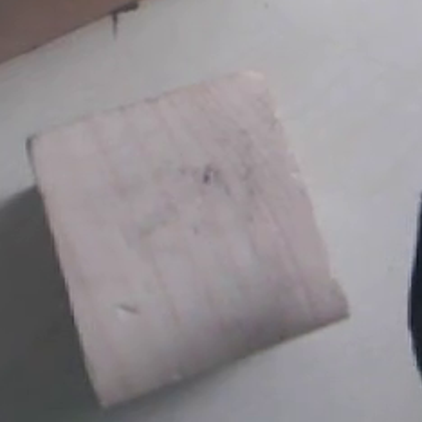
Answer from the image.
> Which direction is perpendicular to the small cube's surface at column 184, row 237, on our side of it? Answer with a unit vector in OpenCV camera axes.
(0.10, -0.15, -0.98)
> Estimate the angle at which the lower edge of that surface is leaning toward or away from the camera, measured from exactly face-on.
Toward the camera by 7°
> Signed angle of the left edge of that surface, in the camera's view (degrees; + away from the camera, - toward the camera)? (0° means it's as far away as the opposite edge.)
-4
